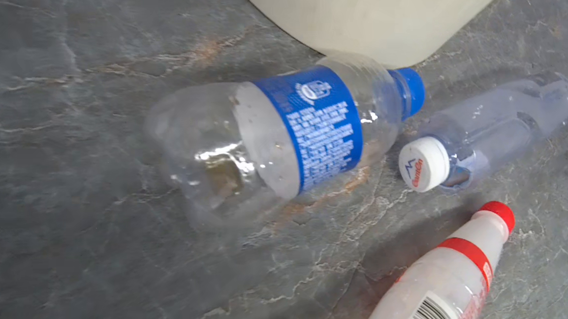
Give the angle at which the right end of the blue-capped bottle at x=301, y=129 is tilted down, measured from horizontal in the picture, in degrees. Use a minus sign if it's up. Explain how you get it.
Ends: right x=423, y=86; left x=167, y=177
Result: -20
